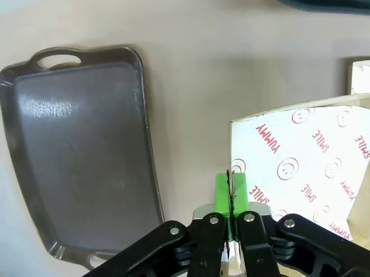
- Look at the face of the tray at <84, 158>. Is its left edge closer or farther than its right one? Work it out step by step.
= Normal (right, down, forward): [-0.15, 0.31, -0.94]
Result: Farther
